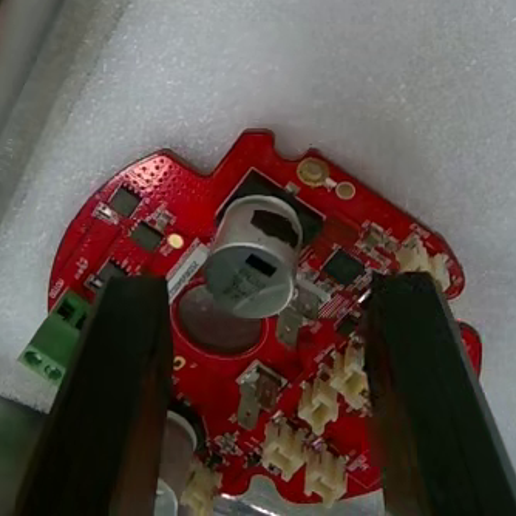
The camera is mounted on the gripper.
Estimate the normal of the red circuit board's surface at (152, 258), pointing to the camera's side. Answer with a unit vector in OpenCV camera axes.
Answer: (-0.19, 0.61, -0.77)
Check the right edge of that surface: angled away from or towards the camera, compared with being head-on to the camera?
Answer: towards
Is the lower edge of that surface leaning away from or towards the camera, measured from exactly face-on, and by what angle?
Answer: 40 degrees away
